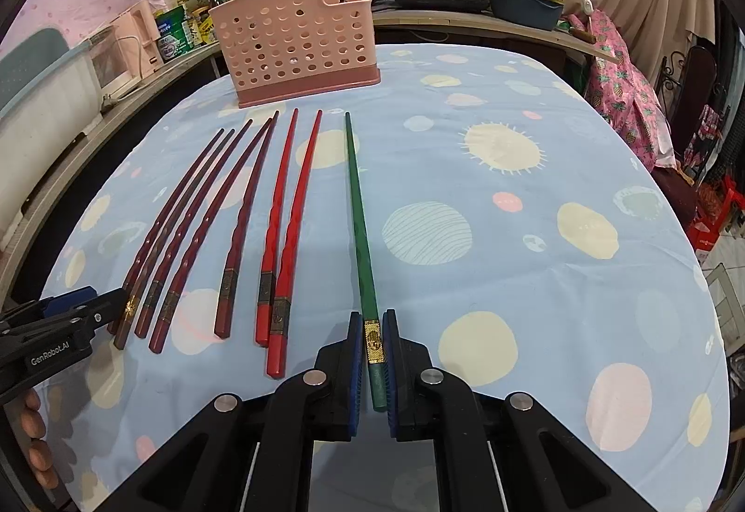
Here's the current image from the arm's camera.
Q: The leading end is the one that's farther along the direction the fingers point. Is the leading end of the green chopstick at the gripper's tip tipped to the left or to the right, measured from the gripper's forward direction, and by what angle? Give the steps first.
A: Ends: upper column 347, row 112; lower column 382, row 411
Axis, lower to upper (right, down, forward): [-0.11, -0.77, 0.63]
Fingers: [0.00, -0.27, 0.96]
Result: left by 8°
